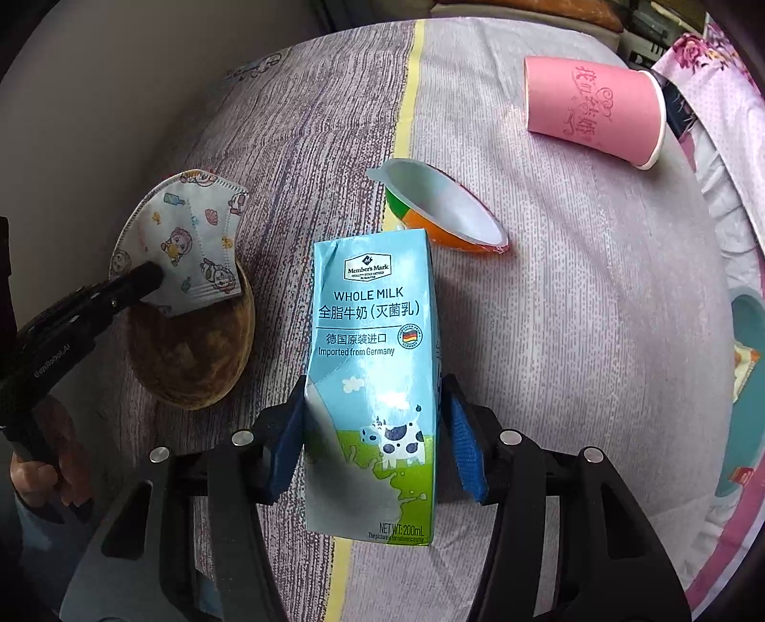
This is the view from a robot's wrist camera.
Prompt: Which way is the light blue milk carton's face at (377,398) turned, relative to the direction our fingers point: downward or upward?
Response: up

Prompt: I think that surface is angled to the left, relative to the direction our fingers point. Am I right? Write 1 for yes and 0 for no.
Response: 1

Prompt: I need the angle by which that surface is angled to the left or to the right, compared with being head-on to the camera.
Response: 13 degrees left

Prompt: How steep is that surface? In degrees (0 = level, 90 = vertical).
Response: 3 degrees

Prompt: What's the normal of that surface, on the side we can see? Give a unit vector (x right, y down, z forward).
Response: x=-0.21, y=-0.27, z=-0.94

